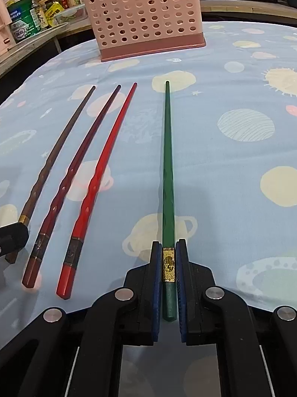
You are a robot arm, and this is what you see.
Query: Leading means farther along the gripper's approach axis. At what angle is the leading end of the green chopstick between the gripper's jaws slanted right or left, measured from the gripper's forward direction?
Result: 1° left
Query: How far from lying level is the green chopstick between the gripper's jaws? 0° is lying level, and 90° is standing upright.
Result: 2°
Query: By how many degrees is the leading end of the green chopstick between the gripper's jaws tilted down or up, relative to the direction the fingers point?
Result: 36° up
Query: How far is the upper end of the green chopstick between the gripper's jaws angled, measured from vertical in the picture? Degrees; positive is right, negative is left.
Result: -1
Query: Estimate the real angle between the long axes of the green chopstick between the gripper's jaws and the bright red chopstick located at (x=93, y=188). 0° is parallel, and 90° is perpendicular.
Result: 7°
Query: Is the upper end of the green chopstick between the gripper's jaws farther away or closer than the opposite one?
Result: farther away
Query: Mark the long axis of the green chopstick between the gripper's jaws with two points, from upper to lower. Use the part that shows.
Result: (x=167, y=80) and (x=169, y=321)
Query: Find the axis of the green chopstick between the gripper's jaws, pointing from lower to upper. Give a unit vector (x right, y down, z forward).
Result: [0.05, -0.79, 0.61]
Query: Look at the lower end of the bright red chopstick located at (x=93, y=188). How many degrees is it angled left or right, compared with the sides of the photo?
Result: 19° left
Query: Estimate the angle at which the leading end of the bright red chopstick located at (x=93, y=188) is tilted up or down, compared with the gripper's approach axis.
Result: 39° up
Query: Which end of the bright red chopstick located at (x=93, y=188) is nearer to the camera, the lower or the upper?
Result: the lower end
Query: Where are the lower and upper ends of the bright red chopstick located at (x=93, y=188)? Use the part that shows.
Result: (x=62, y=298) and (x=136, y=82)
